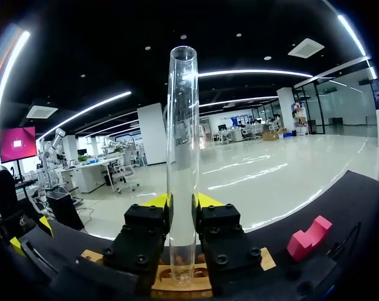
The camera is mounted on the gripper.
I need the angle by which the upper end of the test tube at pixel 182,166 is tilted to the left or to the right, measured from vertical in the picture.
0°
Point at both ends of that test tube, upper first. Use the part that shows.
184,46 and 182,285
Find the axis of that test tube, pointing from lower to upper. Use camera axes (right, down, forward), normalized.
[0.01, -1.00, 0.03]
